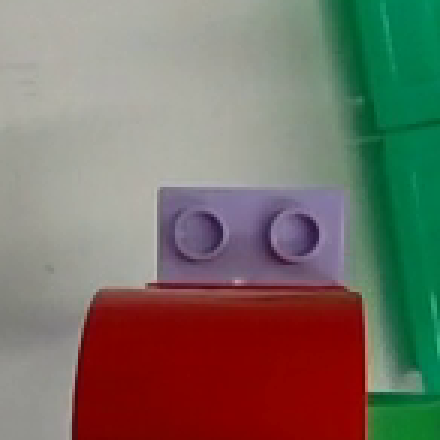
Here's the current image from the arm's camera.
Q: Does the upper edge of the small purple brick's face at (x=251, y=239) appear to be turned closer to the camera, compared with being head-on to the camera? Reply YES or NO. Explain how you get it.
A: Normal (right, down, forward): x=-0.03, y=-0.19, z=-0.98
Result: NO
